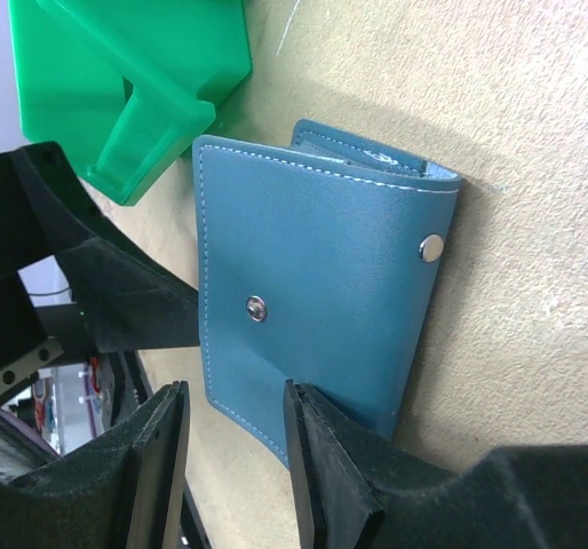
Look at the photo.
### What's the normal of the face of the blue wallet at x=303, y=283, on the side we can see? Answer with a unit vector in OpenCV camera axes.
x=-0.68, y=0.30, z=-0.67

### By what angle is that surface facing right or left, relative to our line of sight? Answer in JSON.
{"direction": "left", "degrees": 44}

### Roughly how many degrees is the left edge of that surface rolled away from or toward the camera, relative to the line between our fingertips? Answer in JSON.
{"direction": "away", "degrees": 48}

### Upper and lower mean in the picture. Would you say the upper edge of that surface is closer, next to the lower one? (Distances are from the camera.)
Yes

